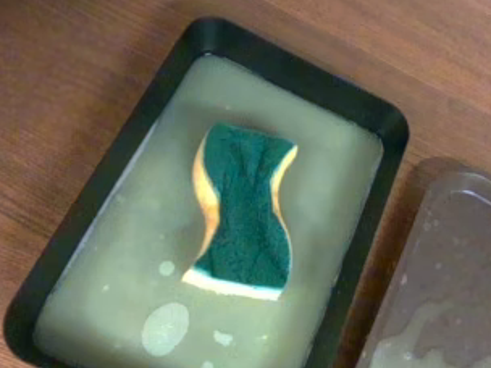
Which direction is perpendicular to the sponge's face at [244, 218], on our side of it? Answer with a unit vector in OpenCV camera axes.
[0.13, -0.33, -0.93]
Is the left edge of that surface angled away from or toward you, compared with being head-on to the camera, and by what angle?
toward me by 7°
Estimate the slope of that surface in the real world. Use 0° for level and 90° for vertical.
3°
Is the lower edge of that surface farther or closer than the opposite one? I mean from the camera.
closer
